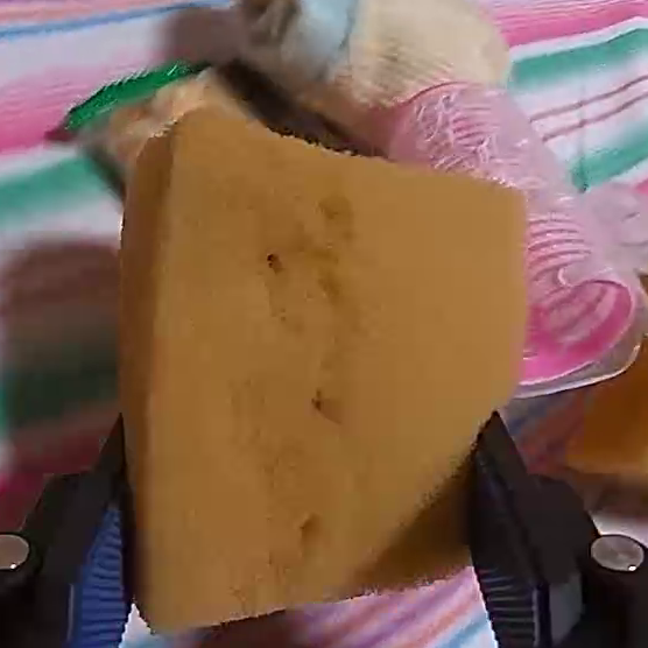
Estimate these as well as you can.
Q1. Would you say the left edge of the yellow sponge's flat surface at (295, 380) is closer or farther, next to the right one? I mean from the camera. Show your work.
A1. Normal (right, down, forward): x=0.37, y=0.01, z=-0.93
Result: closer

